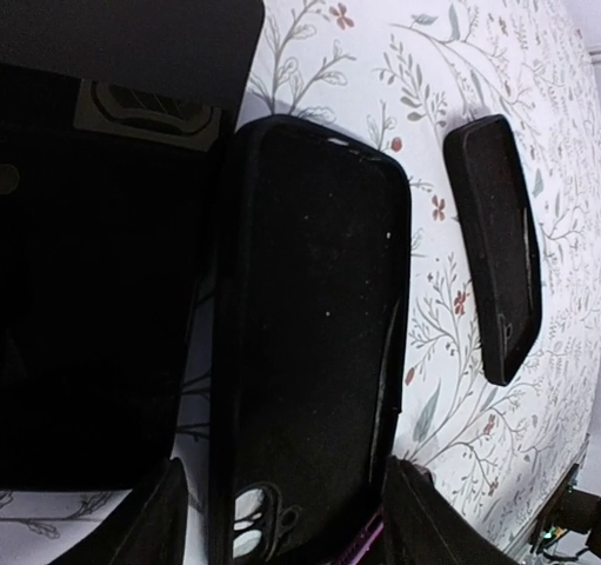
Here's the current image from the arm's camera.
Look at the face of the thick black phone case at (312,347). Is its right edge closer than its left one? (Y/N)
N

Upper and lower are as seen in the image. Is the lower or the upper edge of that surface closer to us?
The upper edge

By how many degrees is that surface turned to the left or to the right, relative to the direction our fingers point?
To the right by 40°

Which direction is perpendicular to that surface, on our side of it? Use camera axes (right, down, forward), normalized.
x=0.65, y=0.09, z=-0.76

